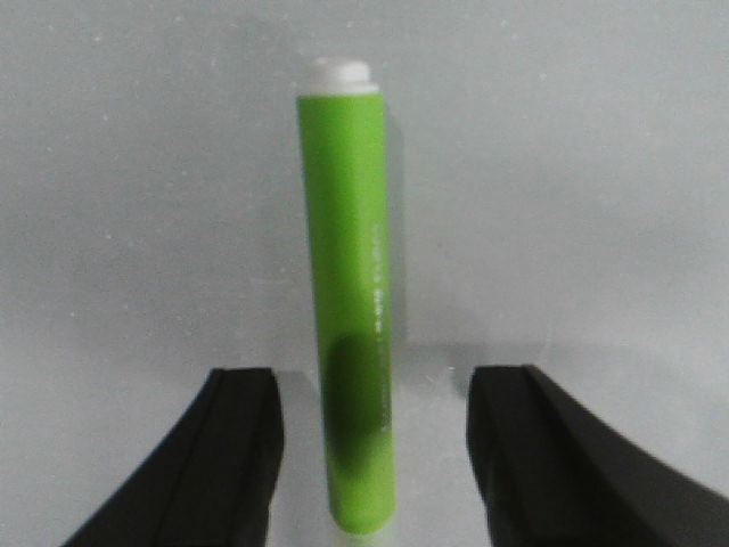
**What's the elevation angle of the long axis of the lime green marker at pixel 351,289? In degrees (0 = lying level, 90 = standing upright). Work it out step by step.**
Ends: upper 340,57; lower 363,533
Axis, lower to upper (right, down, forward): (-0.04, -0.94, -0.34)
Up: (-0.04, 0.31, -0.95)
Result: 2°.

